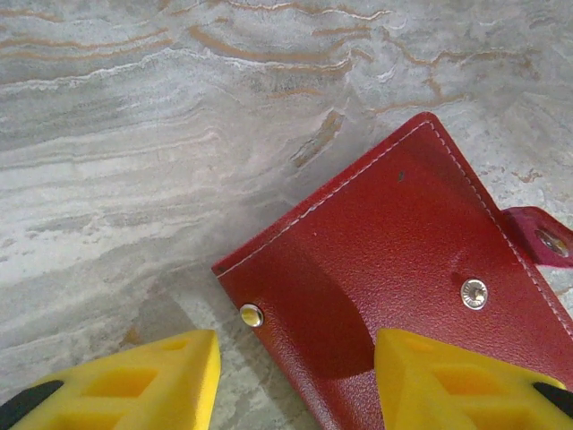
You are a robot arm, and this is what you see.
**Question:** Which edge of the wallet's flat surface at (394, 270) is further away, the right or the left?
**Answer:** Right.

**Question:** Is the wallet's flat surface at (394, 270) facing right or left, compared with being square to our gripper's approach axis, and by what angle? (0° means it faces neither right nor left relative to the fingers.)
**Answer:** Right by 14°.

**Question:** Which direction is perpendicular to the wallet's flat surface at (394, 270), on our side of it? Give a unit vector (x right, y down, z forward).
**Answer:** x=0.18, y=-0.08, z=-0.98

